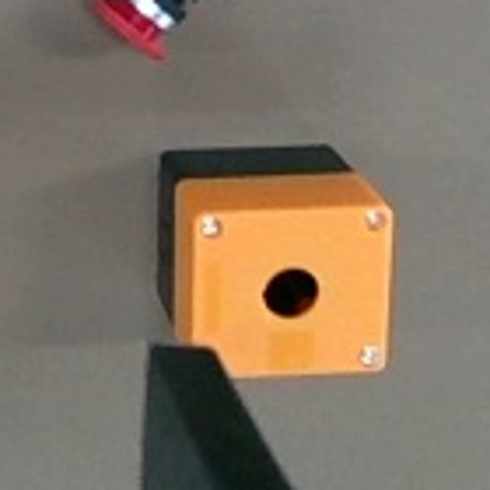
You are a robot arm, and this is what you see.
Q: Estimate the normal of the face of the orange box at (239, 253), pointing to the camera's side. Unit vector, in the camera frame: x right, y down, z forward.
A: (0.23, 0.42, -0.88)
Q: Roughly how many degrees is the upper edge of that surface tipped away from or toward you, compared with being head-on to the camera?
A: toward me by 26°
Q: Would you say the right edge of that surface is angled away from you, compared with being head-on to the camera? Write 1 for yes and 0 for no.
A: 1
